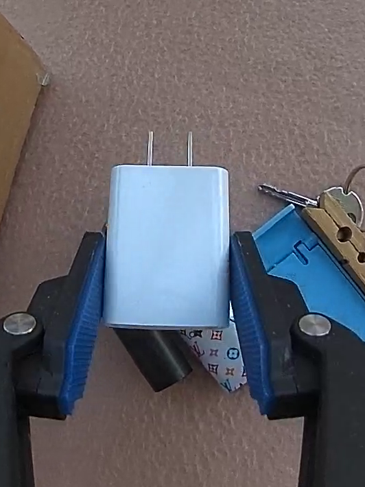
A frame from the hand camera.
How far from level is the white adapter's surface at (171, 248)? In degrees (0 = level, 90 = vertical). 10°
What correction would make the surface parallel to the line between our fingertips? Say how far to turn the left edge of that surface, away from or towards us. turn it towards us by 1°
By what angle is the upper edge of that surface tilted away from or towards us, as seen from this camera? away from us by 8°
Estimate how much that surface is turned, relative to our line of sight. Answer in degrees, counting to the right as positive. 0
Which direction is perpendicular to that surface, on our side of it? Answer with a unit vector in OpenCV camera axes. x=0.03, y=-0.14, z=-0.99
